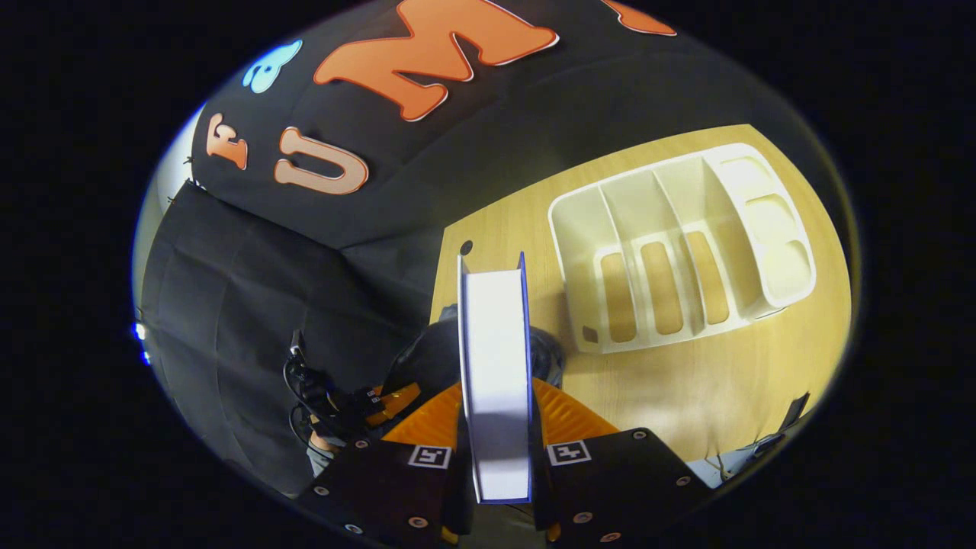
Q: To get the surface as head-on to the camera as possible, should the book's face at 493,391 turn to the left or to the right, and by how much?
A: Turn it right by 3°.
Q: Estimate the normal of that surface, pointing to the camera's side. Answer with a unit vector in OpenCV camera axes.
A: [-0.08, -0.29, -0.95]
